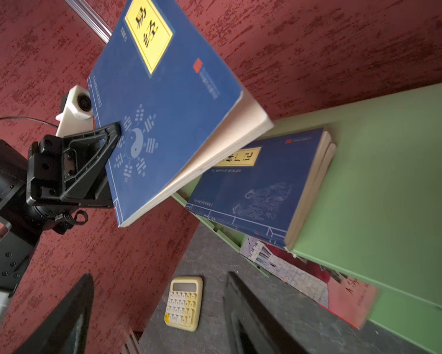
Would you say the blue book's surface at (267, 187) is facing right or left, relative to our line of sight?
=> Left.
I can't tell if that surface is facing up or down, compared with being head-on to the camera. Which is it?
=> Up.
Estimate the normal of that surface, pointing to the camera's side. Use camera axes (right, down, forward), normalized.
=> (-0.63, -0.53, -0.56)
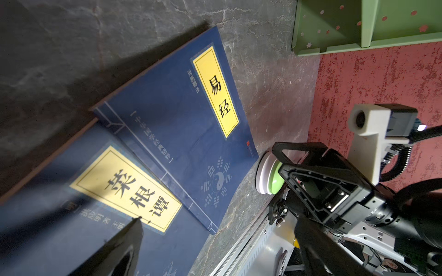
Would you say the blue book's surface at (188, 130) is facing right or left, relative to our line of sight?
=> Right.
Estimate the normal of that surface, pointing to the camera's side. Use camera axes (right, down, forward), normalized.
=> (0.76, 0.16, -0.63)
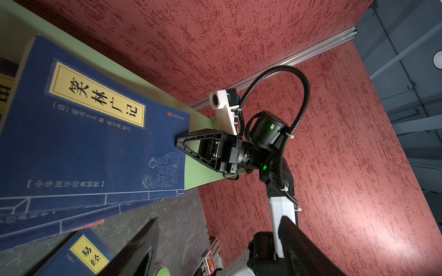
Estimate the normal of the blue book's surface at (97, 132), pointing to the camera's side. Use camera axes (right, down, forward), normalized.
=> (0.89, -0.21, -0.41)
